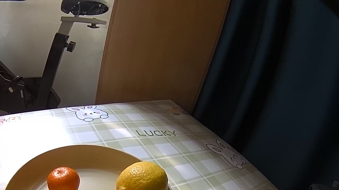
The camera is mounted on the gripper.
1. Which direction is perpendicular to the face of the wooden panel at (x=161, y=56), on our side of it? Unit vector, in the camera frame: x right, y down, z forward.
(0.18, 0.34, -0.92)
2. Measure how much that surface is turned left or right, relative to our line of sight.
right by 9 degrees
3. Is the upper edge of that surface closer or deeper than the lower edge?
closer
